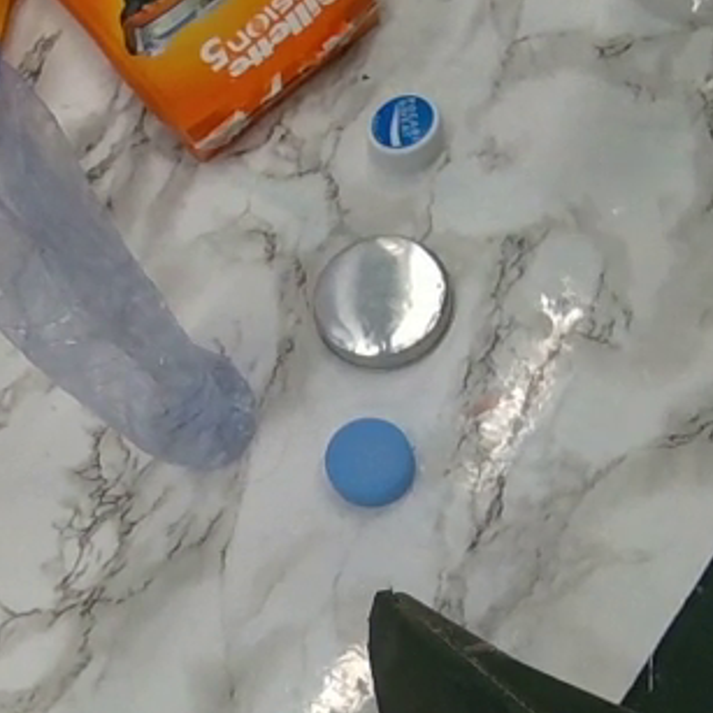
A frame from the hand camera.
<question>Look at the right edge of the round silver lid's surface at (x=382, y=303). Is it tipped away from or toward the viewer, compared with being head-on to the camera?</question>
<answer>toward</answer>
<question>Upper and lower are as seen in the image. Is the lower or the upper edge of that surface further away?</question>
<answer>upper</answer>
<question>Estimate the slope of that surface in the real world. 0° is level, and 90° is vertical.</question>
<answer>4°</answer>
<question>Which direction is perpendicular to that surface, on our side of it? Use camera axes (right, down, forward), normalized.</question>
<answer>(-0.17, -0.33, -0.93)</answer>
